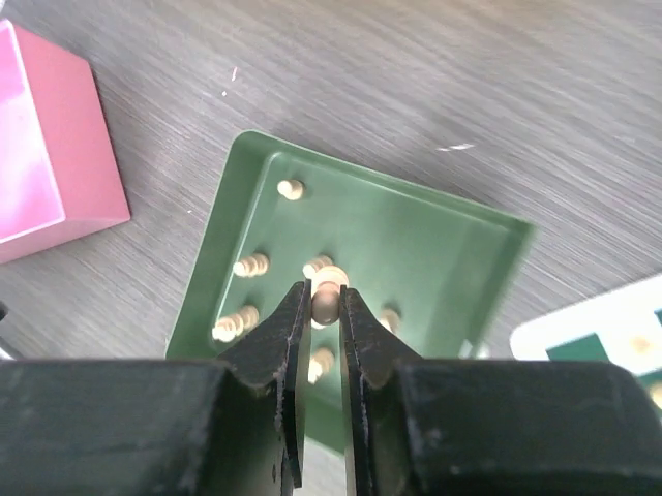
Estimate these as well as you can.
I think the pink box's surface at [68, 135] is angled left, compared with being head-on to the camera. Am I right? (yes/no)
no
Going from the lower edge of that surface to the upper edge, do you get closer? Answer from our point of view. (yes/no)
no
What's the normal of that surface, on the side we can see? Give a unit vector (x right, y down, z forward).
(0.94, -0.27, -0.21)
